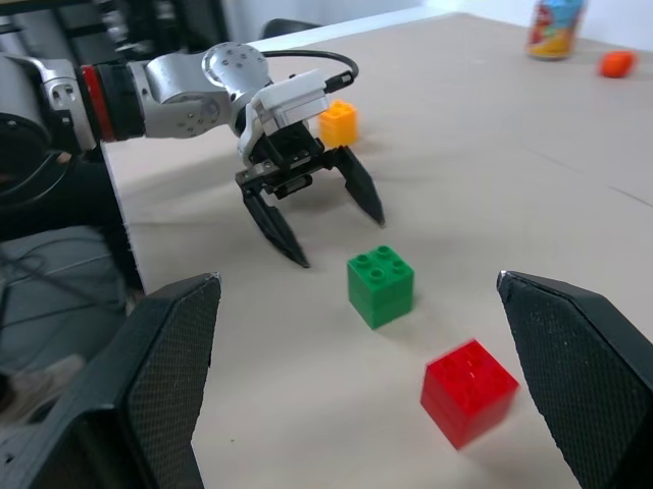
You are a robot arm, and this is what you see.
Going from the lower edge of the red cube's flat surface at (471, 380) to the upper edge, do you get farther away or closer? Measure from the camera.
Farther away.
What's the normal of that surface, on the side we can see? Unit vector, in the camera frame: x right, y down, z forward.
x=-0.17, y=-0.77, z=-0.62
